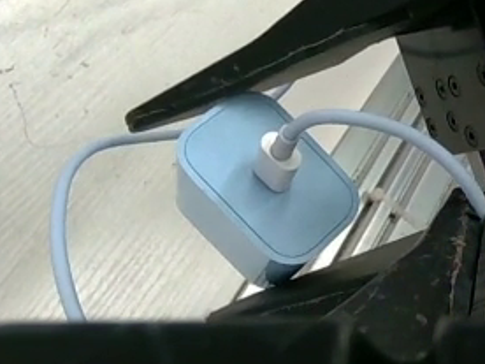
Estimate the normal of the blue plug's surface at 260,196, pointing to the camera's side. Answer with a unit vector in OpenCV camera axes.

(0.31, -0.30, -0.90)

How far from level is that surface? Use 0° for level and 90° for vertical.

13 degrees.

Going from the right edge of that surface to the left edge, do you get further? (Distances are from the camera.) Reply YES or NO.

NO

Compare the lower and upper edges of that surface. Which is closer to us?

Lower.

